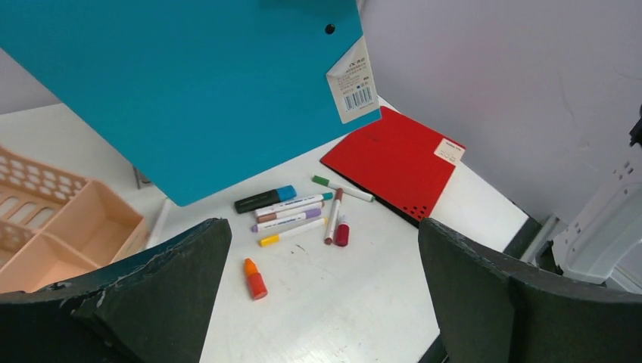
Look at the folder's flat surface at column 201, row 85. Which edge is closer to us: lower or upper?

The upper edge

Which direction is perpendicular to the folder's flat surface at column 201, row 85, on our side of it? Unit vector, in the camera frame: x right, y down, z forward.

[0.23, 0.70, -0.68]

